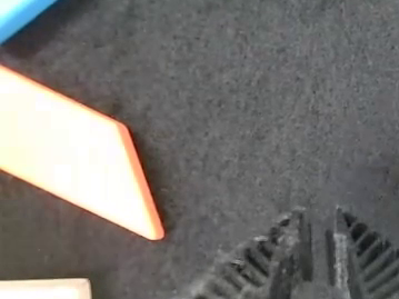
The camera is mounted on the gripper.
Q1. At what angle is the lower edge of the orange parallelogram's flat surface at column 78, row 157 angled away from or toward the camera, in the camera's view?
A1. away by 1°

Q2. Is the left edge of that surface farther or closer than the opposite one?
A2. farther

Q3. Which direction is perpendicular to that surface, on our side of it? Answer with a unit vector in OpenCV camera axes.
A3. x=-0.22, y=0.01, z=-0.97

